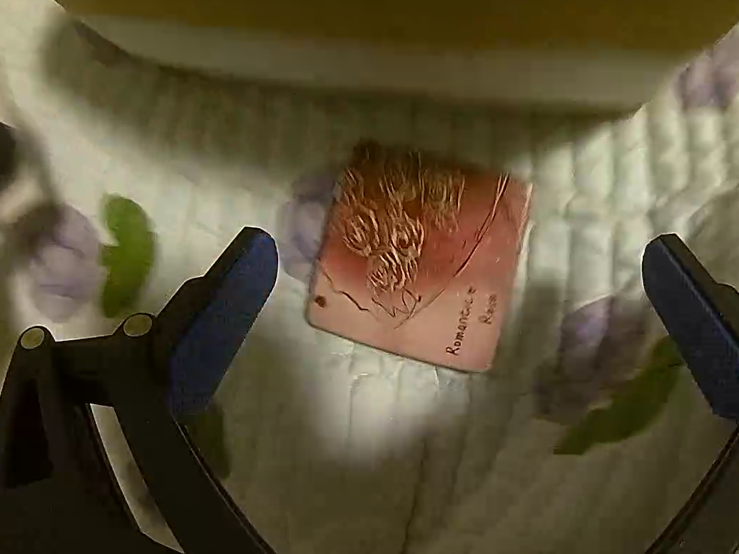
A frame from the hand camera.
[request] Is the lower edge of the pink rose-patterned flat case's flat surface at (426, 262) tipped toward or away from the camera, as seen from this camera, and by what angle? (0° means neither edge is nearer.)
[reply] 1° away.
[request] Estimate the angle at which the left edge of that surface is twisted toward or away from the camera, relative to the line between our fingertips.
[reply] 2° away.
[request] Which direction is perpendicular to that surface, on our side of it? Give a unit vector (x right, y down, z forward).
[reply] (-0.24, 0.04, -0.97)
